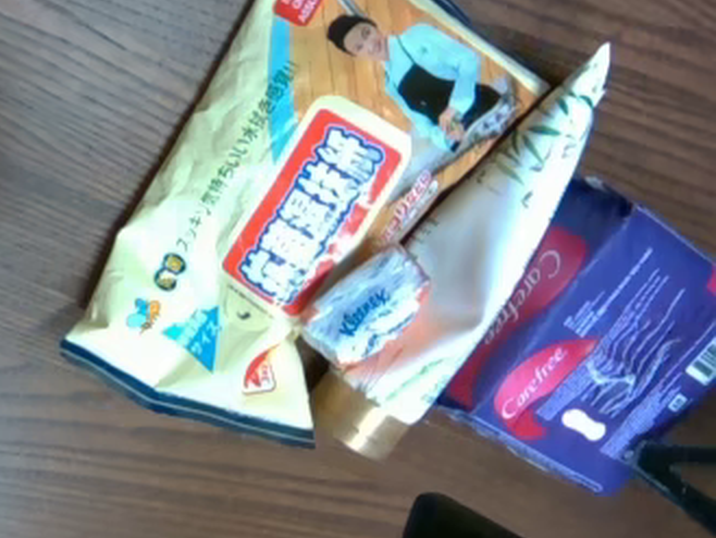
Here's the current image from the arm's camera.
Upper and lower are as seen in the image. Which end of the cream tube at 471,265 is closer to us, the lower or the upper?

Lower.

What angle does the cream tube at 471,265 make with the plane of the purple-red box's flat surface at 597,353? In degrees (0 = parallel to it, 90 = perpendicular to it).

3°.

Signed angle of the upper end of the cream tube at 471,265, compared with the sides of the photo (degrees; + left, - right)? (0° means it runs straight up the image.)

-31

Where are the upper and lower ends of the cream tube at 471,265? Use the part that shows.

604,45 and 357,452

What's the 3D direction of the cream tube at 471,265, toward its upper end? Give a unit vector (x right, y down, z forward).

(0.47, -0.88, 0.08)

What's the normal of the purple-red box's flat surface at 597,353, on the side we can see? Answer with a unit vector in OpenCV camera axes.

(0.47, 0.22, -0.86)

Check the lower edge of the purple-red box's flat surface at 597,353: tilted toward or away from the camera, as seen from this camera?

Away.

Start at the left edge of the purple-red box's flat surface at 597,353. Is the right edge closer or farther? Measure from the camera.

Farther.

